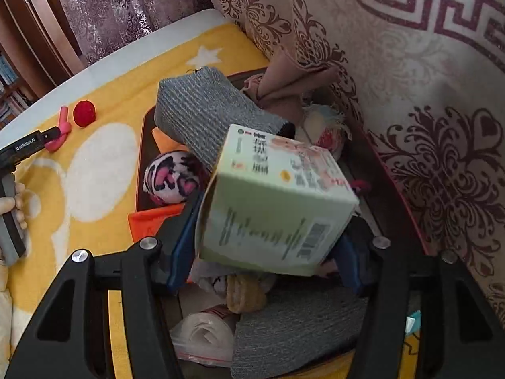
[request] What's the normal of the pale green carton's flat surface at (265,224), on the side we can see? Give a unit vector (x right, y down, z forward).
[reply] [-0.04, 0.52, -0.85]
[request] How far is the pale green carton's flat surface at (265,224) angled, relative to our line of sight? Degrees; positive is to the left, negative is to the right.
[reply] 0
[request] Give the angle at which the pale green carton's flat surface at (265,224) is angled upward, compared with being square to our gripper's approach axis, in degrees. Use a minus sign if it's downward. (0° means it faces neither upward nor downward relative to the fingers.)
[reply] -3
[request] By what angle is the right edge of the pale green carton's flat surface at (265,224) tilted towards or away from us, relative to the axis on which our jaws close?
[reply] 0°.
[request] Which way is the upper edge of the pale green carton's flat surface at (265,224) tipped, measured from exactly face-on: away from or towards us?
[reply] Towards.
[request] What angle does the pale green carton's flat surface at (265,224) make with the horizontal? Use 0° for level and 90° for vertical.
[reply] 58°.
